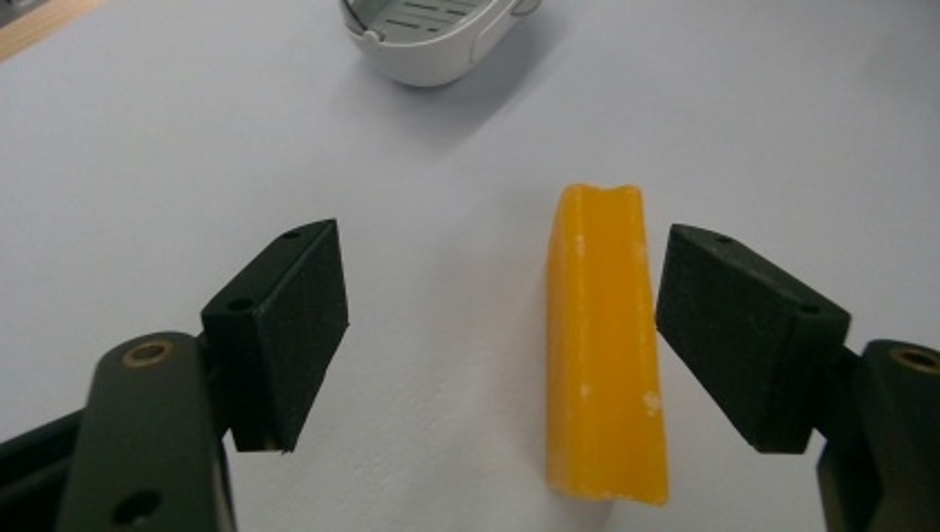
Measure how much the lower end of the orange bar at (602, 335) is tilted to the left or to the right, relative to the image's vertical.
Right by 4 degrees
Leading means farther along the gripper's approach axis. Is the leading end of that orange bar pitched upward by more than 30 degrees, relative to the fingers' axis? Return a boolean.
True
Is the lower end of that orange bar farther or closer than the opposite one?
Closer
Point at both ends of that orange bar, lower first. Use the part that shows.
(612, 501) and (592, 183)
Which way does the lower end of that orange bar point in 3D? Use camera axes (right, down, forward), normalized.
(-0.03, 0.93, -0.36)
